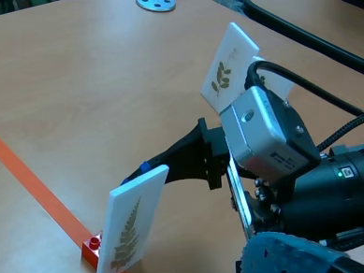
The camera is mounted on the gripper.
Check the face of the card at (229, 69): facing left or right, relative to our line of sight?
Left.

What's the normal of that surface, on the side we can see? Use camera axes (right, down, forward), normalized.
(-0.83, 0.05, -0.56)

